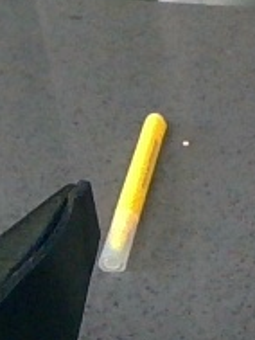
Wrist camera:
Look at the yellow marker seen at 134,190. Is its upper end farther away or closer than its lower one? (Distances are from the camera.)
farther away
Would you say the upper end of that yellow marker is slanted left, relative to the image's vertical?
no
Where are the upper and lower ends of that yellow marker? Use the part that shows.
158,114 and 109,270
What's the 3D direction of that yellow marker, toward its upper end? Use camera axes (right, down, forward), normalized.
x=0.22, y=-0.68, z=0.70
